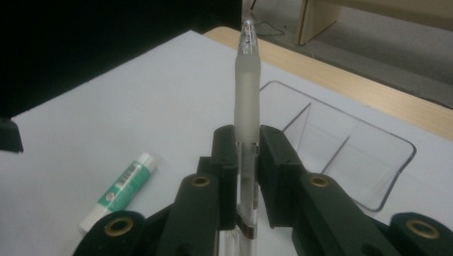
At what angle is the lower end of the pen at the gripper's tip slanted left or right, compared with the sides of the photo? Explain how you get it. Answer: Ends: lower column 246, row 255; upper column 248, row 20
Result: 0 deg
